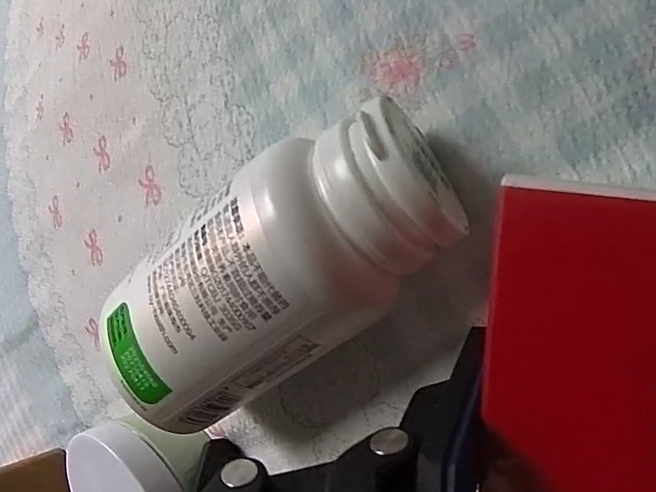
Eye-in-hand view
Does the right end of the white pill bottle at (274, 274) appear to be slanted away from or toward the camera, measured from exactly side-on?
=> toward
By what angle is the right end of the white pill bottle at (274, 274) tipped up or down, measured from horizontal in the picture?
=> 39 degrees up
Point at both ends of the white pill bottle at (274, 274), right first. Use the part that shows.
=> (435, 154) and (127, 403)
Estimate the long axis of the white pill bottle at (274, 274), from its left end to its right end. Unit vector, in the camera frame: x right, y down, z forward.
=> (0.77, -0.55, -0.32)
